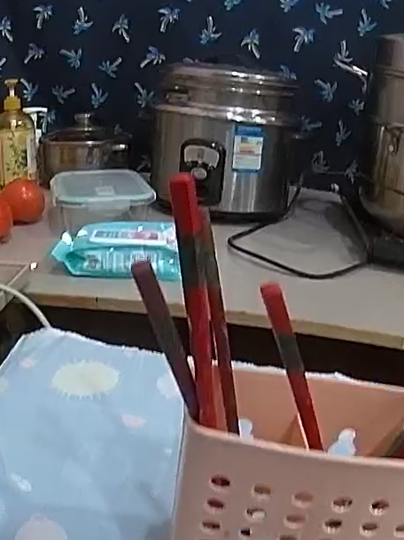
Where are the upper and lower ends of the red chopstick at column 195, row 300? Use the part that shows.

column 179, row 173 and column 208, row 428

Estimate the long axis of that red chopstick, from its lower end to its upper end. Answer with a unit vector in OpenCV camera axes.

(-0.09, -0.92, -0.39)

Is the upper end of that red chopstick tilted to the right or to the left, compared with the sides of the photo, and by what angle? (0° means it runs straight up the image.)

7° to the left

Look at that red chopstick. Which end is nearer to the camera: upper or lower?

the upper end

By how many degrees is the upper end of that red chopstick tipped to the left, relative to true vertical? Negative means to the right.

11

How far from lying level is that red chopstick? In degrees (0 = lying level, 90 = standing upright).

79°

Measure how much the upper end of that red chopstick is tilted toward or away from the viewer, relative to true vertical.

0°

